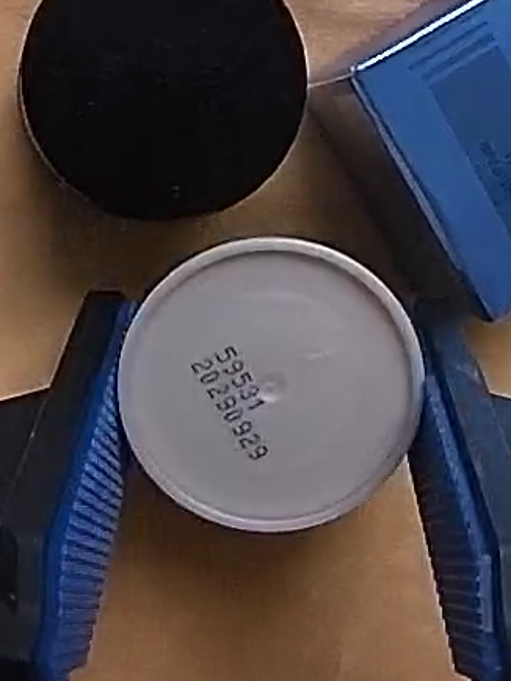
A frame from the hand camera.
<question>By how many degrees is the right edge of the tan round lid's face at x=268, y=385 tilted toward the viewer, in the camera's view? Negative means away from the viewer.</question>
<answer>1</answer>
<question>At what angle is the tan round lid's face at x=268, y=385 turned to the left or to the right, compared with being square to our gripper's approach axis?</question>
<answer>2 deg left</answer>
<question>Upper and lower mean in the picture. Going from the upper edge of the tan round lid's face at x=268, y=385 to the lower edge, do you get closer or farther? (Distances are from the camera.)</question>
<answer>Farther</answer>
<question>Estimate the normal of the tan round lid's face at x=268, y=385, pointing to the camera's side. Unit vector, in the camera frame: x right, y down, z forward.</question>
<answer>(-0.03, 0.12, -0.99)</answer>
